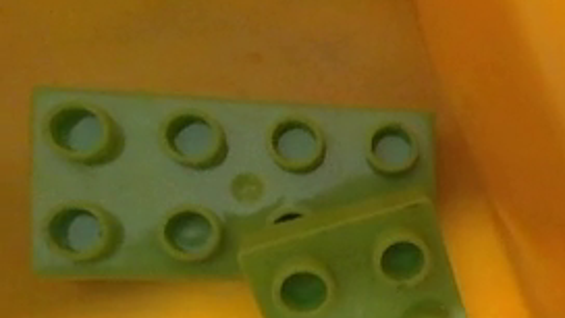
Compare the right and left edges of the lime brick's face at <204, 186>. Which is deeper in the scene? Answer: left
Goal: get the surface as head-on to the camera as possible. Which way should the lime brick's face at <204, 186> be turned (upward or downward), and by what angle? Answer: turn it down by 8 degrees
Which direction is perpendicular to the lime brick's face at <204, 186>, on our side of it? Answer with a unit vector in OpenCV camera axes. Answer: (-0.11, -0.17, -0.98)
